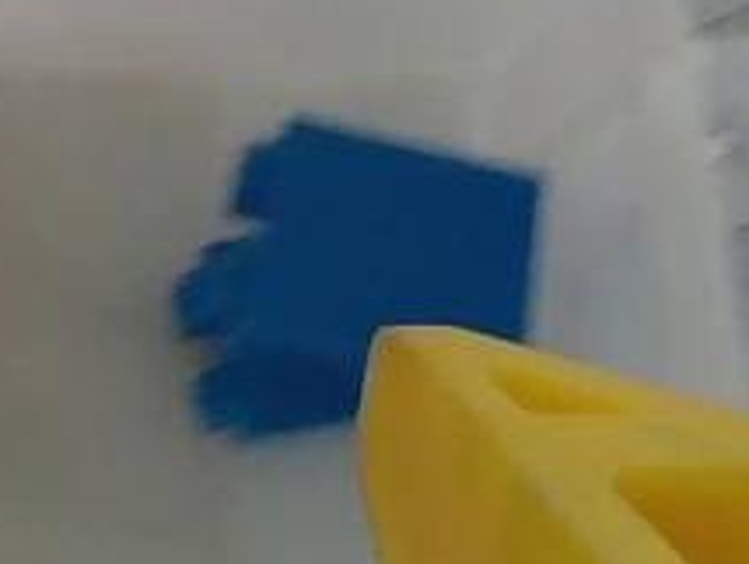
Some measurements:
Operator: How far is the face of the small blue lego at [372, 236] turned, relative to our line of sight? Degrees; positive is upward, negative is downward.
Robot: 8
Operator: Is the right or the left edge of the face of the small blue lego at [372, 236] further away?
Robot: Right.
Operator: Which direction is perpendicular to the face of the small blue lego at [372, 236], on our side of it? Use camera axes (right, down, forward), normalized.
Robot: x=0.16, y=-0.10, z=-0.98
